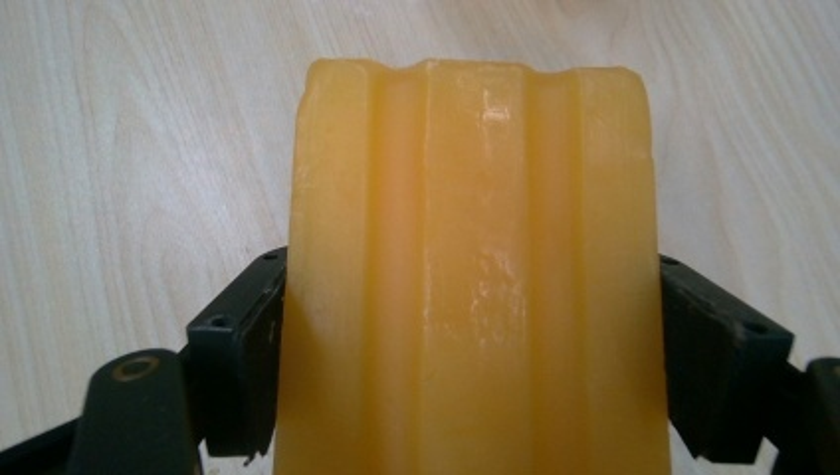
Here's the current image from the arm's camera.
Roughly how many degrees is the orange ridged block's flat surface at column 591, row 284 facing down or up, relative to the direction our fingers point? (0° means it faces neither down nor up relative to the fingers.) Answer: Up by 25°
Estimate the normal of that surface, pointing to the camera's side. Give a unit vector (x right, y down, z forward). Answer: (0.01, -0.12, -0.99)
